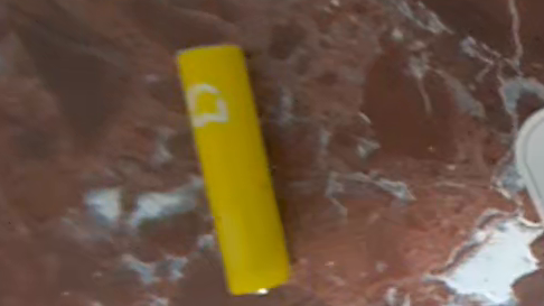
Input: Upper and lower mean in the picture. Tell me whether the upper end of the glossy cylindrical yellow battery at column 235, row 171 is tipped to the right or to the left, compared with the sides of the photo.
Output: to the left
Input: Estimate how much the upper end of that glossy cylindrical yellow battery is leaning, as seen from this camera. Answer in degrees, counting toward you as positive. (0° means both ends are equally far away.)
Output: 3
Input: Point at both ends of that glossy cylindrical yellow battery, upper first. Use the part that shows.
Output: column 207, row 45 and column 261, row 292
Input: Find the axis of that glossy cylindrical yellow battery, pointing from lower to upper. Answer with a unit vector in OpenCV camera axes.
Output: [-0.19, -0.98, -0.04]
